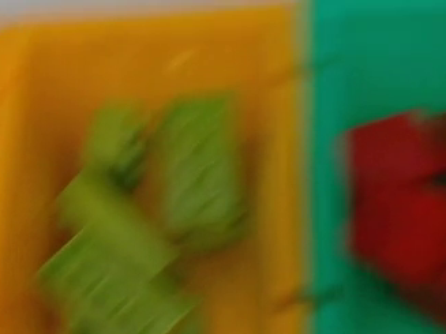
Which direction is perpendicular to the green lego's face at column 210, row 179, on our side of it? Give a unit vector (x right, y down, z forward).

(-0.07, -0.46, -0.88)

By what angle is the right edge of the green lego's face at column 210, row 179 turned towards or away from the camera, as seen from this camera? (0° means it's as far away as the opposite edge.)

towards by 6 deg

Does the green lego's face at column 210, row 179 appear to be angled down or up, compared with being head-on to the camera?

up

